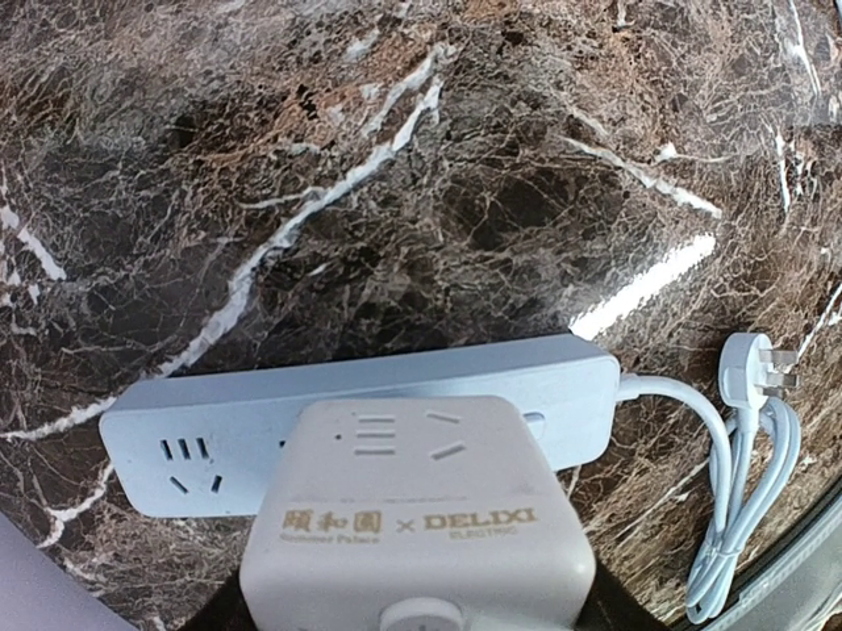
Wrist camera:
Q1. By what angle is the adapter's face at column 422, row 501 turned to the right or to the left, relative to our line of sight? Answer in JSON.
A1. {"direction": "right", "degrees": 2}

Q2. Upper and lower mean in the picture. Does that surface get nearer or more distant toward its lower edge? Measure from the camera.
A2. nearer

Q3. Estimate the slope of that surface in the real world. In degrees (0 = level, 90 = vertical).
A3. 87 degrees

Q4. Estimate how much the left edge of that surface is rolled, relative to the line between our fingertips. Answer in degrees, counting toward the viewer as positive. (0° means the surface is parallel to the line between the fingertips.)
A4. 2

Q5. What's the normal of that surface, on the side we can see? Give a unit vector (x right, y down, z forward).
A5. [0.01, -0.96, -0.27]

